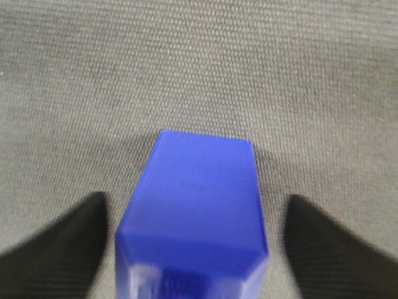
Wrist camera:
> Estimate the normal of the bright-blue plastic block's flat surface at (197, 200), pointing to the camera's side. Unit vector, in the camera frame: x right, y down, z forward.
x=0.11, y=-0.86, z=-0.50
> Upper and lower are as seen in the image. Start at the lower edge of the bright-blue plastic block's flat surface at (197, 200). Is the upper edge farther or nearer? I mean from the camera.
farther
